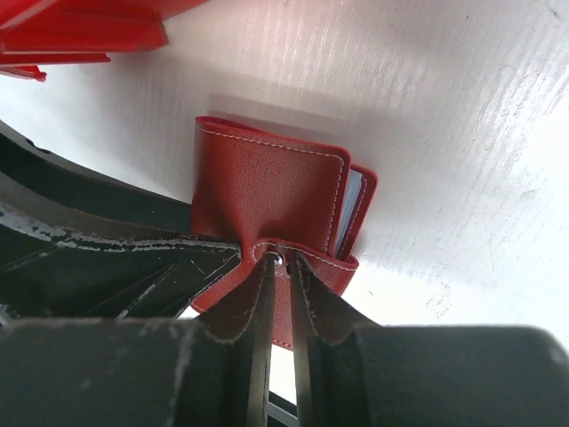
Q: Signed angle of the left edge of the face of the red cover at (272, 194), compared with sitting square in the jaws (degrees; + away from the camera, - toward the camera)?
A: 19
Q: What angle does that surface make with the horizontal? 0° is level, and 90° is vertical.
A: 4 degrees
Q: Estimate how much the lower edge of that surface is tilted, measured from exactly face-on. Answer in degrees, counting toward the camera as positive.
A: -21
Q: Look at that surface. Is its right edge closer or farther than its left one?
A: closer
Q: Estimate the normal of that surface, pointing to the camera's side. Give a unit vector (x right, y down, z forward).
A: x=-0.33, y=0.38, z=-0.87
